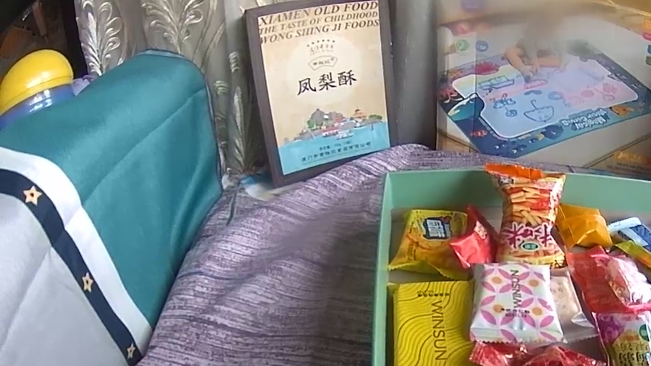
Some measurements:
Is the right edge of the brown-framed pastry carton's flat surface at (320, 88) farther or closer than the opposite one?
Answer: Farther.
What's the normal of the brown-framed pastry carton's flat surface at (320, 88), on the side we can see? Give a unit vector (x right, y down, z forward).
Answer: (0.25, 0.25, -0.93)
